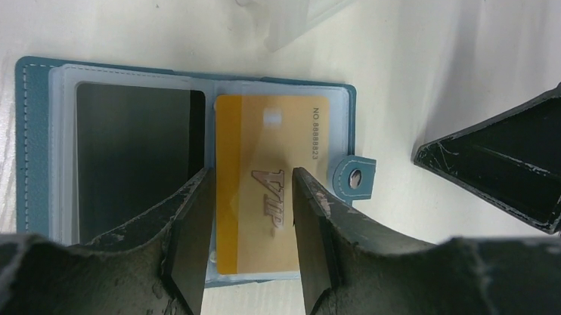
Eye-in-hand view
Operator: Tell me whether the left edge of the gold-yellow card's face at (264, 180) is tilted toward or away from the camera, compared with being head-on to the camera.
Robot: Toward
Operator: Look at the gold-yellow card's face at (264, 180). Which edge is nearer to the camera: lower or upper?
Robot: Upper
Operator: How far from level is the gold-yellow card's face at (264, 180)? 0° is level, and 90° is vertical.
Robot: 4°
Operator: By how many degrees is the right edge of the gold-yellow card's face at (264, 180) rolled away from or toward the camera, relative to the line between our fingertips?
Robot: Away by 20°
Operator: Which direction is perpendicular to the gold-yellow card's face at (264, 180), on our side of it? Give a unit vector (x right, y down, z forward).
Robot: (0.42, 0.10, -0.90)
